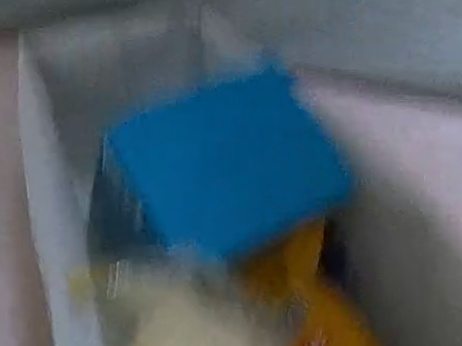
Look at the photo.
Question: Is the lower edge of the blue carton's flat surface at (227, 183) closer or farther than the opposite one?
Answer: closer

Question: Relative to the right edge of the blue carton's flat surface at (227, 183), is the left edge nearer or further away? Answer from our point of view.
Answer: nearer

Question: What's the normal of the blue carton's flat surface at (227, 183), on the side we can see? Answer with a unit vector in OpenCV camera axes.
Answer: x=0.28, y=-0.66, z=-0.70

